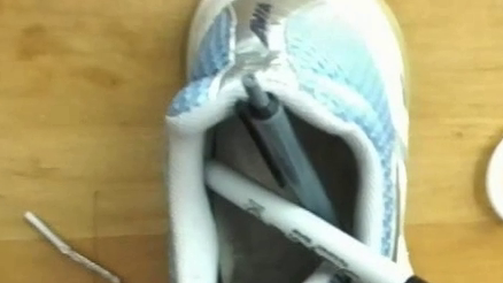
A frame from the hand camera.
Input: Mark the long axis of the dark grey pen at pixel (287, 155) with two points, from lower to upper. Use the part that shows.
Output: (330, 229) and (241, 78)
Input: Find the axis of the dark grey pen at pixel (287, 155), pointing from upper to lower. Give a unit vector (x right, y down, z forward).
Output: [0.37, 0.60, 0.71]
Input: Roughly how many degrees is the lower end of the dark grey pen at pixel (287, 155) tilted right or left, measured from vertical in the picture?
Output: Right by 31 degrees.
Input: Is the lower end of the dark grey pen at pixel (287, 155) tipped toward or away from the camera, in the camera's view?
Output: Away.
